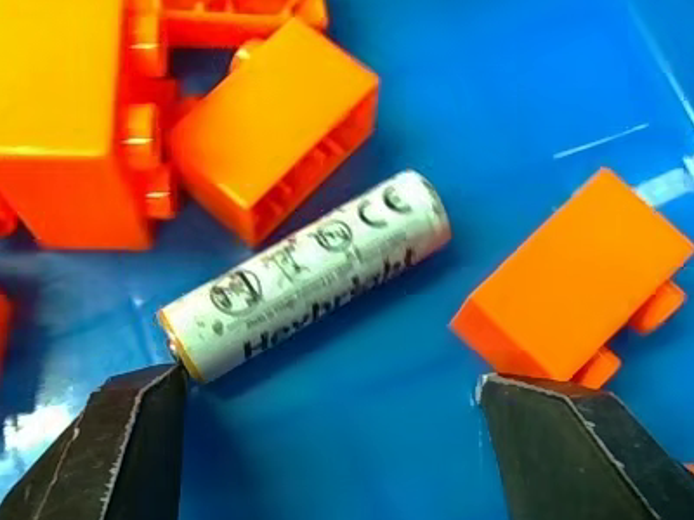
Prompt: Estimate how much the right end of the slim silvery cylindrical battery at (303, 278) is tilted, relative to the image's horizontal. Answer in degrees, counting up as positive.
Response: 31

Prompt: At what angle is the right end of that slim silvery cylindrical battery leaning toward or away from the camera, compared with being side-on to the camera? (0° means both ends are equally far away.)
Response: away by 13°

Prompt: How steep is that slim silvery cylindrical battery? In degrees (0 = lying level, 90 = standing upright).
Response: 3°

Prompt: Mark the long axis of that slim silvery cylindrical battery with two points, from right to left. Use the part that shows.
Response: (438, 196) and (173, 357)

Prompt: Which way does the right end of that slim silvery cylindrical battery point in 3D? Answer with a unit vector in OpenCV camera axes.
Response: (0.82, -0.49, 0.28)

